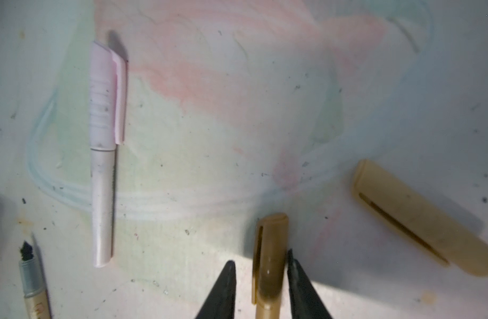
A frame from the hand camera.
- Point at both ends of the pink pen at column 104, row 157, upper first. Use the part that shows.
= column 107, row 45 and column 101, row 266
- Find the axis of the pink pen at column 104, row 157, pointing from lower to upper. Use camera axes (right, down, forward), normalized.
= (0.18, -0.97, -0.17)
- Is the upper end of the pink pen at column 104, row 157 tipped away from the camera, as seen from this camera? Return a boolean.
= false
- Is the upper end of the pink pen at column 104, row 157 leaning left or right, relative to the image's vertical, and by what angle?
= 1° right
